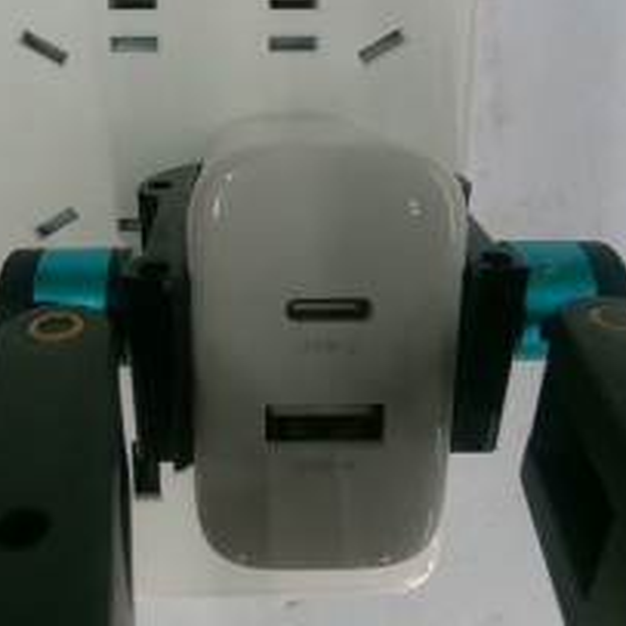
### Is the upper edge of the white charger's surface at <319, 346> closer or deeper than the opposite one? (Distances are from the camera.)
closer

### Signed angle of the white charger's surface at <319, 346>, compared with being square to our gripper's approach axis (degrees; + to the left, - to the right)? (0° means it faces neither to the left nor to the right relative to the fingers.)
1

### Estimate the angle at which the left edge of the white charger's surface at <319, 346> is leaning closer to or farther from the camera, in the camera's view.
closer by 6°

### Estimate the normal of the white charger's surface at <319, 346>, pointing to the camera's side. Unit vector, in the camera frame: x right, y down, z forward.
[0.08, 0.31, -0.95]

